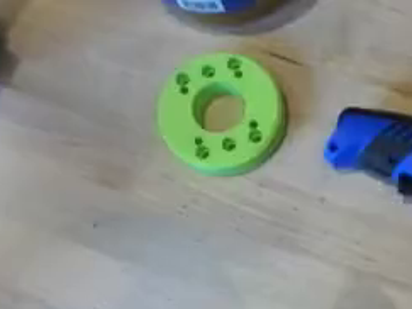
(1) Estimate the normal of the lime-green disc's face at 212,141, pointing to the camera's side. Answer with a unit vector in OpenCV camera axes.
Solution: x=-0.28, y=-0.35, z=-0.89
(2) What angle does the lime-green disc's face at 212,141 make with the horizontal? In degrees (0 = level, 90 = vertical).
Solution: 1 deg.
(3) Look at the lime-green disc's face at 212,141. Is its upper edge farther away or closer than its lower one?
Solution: Farther away.
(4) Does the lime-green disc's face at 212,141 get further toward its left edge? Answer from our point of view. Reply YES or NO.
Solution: YES
